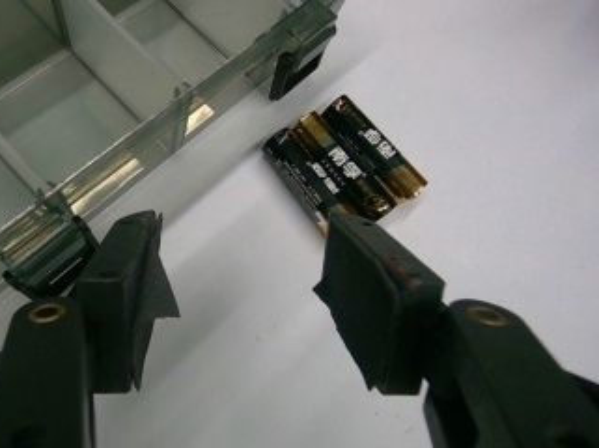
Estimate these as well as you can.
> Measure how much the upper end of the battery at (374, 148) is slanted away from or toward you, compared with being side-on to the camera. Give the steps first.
Ends: upper (332, 102); lower (417, 195)
Axis, lower to upper (right, down, forward): x=-0.65, y=-0.76, z=-0.05
Result: Toward me by 1 degree
